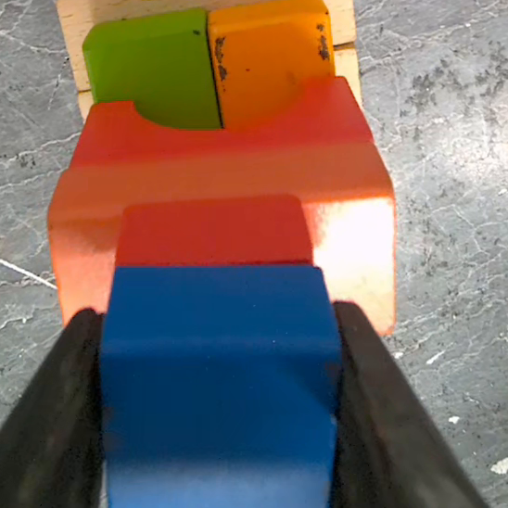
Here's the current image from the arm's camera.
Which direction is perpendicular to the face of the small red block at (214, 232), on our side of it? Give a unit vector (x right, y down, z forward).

(-0.01, -0.79, -0.61)

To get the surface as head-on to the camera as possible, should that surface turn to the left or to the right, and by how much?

Turn it right by 4 degrees

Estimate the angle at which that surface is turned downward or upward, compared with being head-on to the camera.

Up by 54 degrees

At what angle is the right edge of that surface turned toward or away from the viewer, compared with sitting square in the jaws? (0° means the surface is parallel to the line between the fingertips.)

Toward by 2 degrees

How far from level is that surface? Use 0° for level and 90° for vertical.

90 degrees

